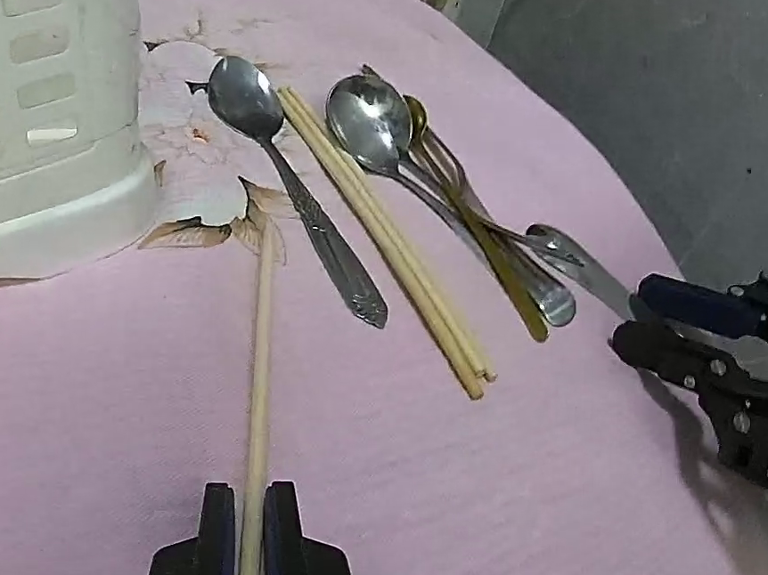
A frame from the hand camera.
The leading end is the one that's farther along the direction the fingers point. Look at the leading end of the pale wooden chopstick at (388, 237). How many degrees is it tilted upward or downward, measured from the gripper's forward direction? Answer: upward by 41 degrees
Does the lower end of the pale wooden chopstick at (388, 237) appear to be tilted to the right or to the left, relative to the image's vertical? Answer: to the right
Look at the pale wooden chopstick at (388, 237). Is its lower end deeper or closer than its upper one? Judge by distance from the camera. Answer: closer
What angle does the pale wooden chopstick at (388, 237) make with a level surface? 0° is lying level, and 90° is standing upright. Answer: 1 degree
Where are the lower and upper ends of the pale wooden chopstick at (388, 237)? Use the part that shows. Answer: (486, 393) and (279, 89)
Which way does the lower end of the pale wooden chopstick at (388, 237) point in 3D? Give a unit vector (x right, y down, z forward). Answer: [0.44, 0.72, -0.54]
